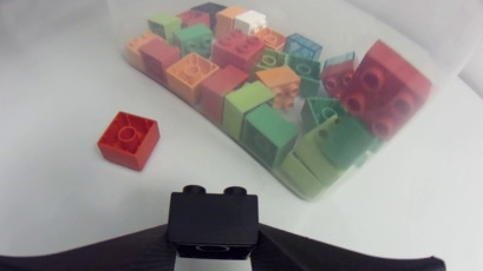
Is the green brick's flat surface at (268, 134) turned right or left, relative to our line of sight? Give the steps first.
Normal (right, down, forward): (-0.69, 0.55, -0.47)
Result: Left.
